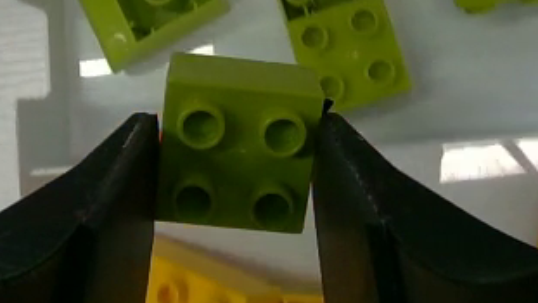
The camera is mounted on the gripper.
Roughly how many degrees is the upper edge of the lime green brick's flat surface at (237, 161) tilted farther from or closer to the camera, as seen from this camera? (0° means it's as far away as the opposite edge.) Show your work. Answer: Normal (right, down, forward): (0.08, 0.43, -0.90)
Result: 27° closer
